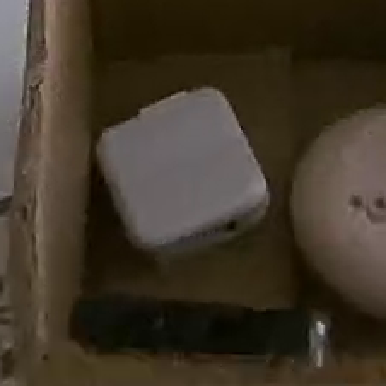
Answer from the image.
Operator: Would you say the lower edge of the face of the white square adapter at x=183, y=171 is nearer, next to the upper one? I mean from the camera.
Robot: yes
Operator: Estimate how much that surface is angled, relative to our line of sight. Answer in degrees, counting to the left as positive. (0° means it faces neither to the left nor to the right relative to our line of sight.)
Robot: 0
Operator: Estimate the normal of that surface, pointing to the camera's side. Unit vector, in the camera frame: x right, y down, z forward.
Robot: (0.01, -0.33, -0.94)
